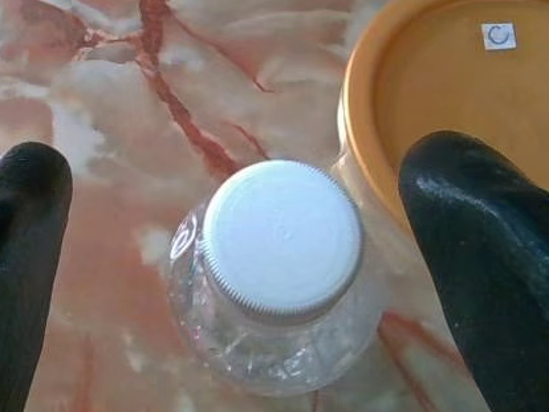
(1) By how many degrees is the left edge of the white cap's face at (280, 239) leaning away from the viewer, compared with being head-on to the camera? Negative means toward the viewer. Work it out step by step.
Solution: Normal (right, down, forward): (0.00, -0.38, -0.92)
Result: -1
